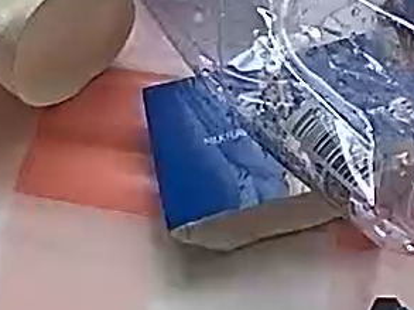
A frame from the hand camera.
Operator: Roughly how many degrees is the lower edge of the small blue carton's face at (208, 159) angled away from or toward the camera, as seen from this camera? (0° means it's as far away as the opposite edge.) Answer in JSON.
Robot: {"direction": "toward", "degrees": 28}
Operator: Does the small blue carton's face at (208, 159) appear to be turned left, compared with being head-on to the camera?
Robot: Yes
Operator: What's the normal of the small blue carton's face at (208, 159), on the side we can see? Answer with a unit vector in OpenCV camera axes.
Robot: x=-0.24, y=-0.45, z=-0.86
